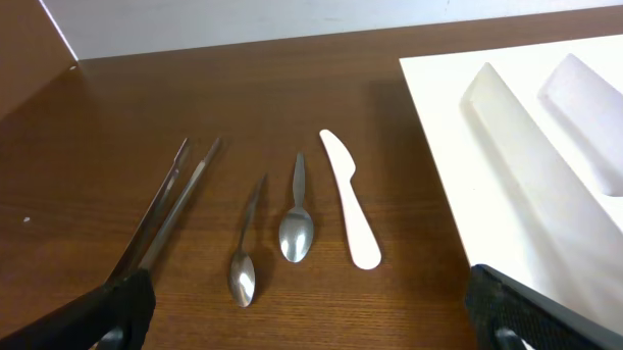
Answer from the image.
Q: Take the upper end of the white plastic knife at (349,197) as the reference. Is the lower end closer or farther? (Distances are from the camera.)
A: closer
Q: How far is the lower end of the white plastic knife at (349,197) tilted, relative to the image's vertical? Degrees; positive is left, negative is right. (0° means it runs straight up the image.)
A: -15
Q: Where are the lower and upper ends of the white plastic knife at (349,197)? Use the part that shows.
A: (367,269) and (330,127)
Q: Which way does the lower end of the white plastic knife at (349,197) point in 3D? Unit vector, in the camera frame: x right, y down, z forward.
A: (0.11, 0.70, -0.71)
